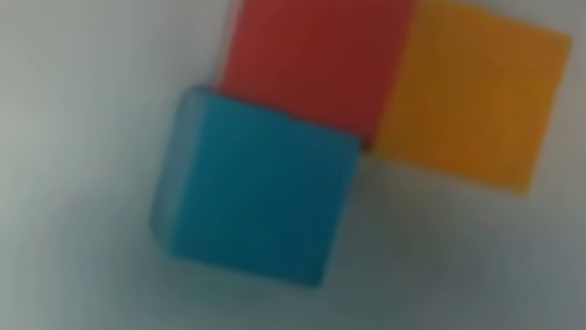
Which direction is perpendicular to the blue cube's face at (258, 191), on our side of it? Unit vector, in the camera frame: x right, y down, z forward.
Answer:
(0.20, 0.07, -0.98)
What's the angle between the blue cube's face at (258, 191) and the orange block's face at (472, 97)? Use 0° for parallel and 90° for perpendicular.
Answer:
3°
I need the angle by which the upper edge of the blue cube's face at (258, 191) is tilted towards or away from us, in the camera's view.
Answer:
Towards by 6°
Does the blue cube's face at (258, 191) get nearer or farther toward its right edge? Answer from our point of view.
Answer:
Farther
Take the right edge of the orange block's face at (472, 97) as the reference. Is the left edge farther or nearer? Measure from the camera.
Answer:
Nearer
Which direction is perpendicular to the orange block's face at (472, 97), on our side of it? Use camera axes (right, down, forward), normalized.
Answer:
(0.15, 0.04, -0.99)
